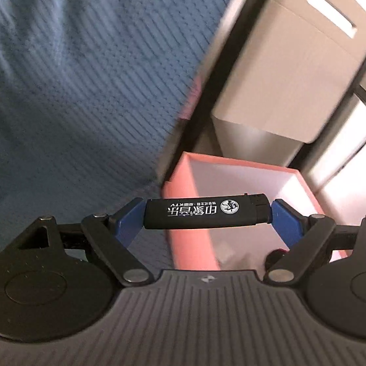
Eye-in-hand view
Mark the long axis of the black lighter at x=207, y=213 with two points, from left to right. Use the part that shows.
x=143, y=216 and x=271, y=207
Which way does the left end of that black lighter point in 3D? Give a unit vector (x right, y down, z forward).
[-1.00, 0.05, 0.06]
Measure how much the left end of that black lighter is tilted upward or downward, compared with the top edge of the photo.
downward by 4 deg
